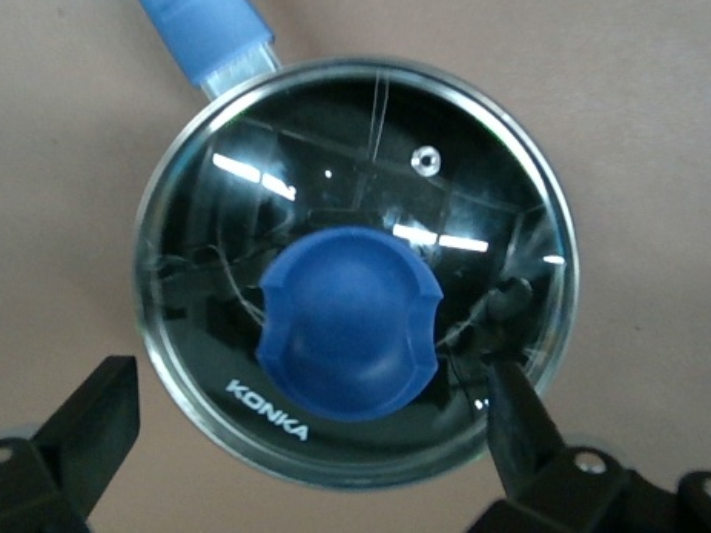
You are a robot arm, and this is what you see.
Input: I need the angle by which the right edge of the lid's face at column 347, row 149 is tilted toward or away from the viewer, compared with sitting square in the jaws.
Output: 5° toward
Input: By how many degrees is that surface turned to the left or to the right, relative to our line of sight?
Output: 5° left
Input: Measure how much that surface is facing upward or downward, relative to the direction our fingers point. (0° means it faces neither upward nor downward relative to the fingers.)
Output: 3° up
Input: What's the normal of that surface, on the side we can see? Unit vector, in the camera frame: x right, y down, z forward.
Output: [-0.08, 0.19, -0.98]
